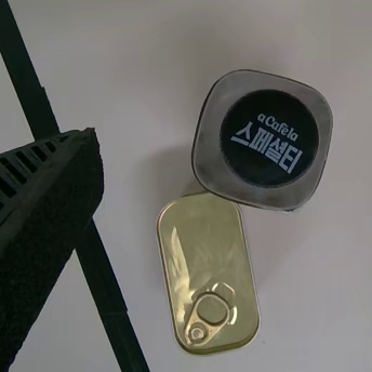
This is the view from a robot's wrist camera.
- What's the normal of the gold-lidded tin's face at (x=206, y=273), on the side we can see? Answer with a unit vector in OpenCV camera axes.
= [-0.15, 0.13, -0.98]
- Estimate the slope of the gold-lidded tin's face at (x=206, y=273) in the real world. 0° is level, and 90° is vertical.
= 2 degrees
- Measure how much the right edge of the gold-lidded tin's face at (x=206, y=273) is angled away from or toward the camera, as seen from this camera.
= toward by 6 degrees
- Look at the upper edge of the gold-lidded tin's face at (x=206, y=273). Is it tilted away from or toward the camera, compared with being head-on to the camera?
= toward
